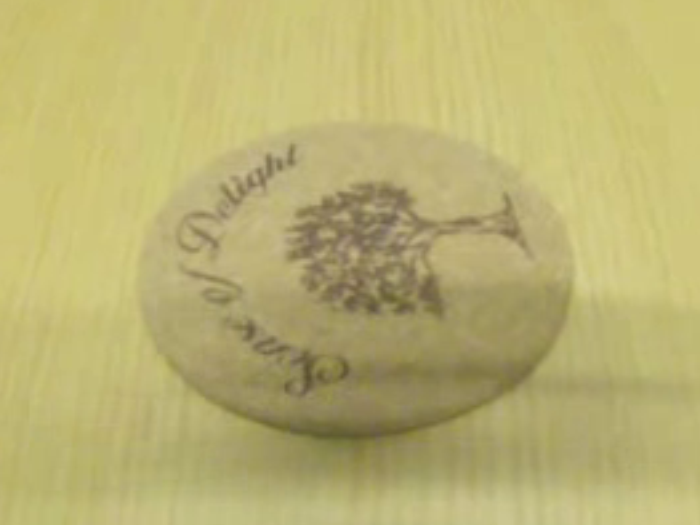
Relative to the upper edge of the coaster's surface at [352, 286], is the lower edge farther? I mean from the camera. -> no
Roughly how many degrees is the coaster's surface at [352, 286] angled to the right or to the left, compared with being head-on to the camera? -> 0 deg
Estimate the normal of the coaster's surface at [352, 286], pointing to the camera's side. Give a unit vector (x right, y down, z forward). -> (-0.01, -0.62, -0.79)
